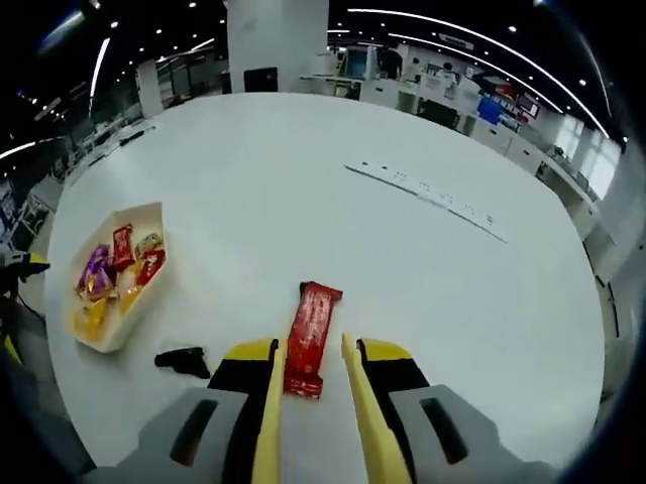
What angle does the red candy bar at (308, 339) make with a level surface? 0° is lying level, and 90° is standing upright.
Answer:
2 degrees
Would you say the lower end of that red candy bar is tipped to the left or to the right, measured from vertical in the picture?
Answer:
to the left
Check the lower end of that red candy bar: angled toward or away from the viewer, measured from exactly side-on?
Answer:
toward the viewer
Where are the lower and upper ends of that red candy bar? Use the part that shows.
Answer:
(298, 396) and (318, 283)
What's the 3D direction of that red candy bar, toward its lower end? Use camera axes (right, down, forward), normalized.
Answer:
[-0.14, 0.77, -0.63]
